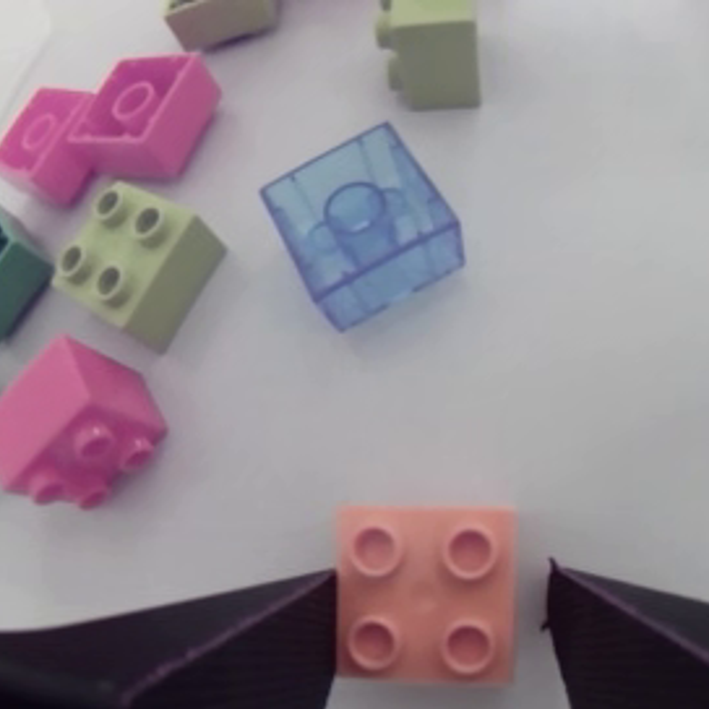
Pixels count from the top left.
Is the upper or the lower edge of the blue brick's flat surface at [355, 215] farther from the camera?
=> upper
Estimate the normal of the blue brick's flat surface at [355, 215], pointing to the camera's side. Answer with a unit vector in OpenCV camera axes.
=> [-0.24, -0.28, -0.93]
